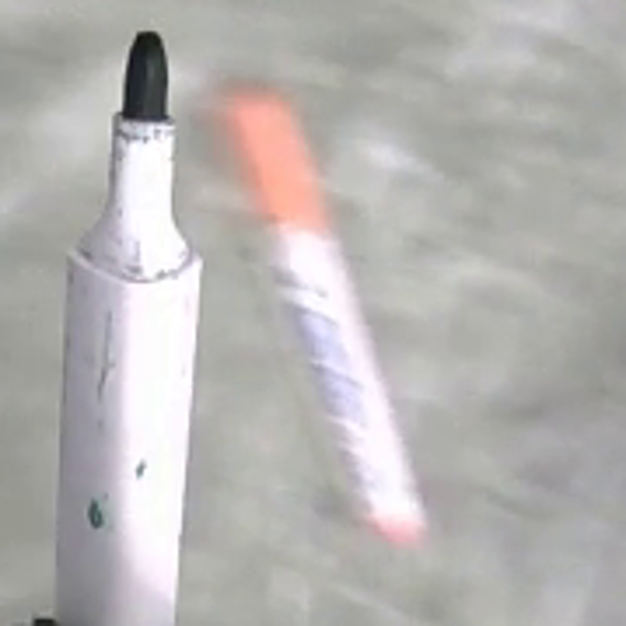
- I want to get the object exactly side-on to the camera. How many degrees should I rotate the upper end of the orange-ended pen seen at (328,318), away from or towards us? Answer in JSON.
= {"turn": "away", "degrees": 31}
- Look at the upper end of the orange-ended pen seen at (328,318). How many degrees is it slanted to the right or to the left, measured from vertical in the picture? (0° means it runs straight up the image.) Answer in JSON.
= {"direction": "left", "degrees": 19}
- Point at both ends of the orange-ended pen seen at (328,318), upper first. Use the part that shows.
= (249,86) and (404,544)
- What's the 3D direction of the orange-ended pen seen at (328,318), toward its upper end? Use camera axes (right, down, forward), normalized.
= (-0.29, -0.82, -0.50)
